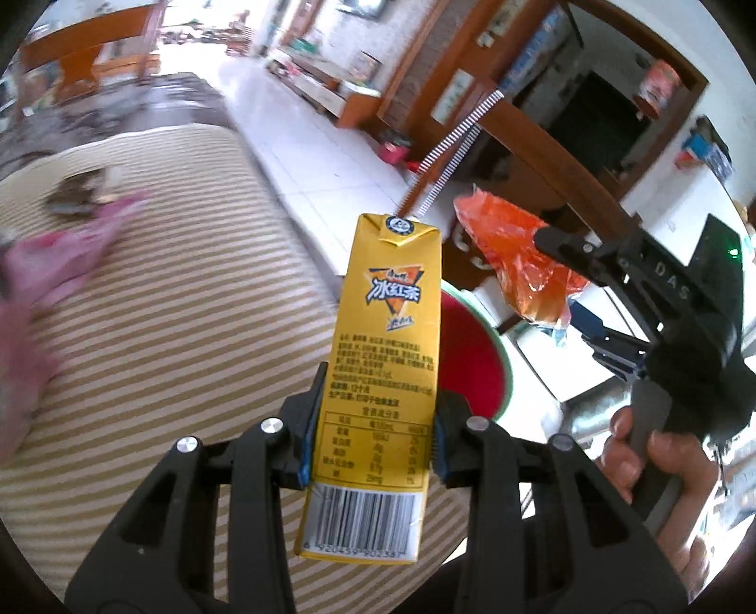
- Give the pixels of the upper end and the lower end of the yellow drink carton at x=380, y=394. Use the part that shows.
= x=401, y=216 and x=355, y=567
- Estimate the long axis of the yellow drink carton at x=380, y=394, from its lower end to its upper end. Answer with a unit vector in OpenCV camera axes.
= (0.12, -0.89, 0.44)
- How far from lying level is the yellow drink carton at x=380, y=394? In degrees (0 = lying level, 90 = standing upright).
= 11°
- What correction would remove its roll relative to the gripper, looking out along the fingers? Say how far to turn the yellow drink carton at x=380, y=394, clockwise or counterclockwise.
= Turn it 10° counterclockwise
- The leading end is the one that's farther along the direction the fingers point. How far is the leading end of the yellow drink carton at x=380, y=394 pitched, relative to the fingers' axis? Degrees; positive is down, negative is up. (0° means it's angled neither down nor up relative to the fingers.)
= -47
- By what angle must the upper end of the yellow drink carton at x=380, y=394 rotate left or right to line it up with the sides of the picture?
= Turn it 7° left
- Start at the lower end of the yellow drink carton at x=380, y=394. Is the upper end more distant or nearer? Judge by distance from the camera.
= More distant
